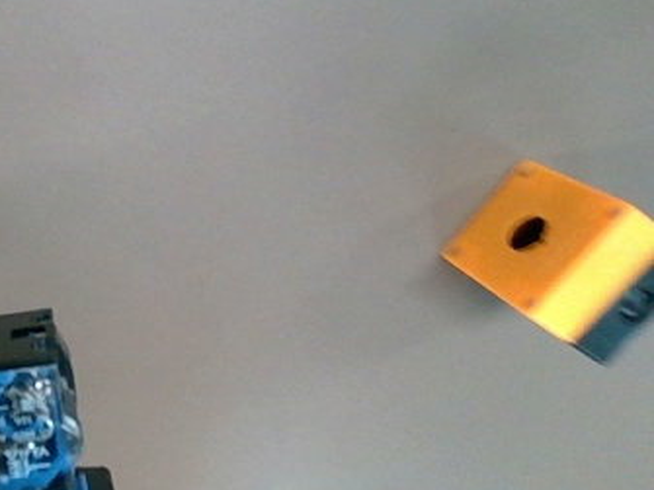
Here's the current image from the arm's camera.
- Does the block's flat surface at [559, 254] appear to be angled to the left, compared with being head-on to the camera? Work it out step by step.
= Normal (right, down, forward): (-0.67, -0.45, -0.59)
Result: Yes.
